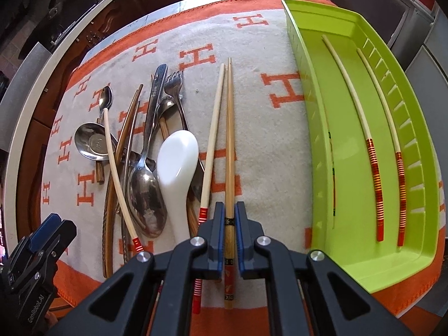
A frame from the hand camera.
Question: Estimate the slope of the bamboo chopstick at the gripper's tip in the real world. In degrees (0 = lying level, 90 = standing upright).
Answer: 4°.

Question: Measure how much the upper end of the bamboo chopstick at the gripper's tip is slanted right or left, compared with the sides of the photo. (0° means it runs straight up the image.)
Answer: 0°.

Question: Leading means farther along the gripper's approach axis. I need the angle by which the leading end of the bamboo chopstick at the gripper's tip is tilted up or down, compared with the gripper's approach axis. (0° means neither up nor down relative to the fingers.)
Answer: Up by 55°.

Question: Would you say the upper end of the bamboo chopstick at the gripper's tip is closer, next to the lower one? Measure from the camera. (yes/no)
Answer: No.

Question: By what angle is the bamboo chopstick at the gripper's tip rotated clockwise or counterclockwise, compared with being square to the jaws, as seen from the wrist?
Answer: 0°.

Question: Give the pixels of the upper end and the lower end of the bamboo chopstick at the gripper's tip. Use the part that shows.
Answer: (x=230, y=58) and (x=229, y=307)

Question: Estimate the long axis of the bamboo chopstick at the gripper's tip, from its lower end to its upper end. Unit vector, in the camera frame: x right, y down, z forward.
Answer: x=0.01, y=-0.95, z=0.30

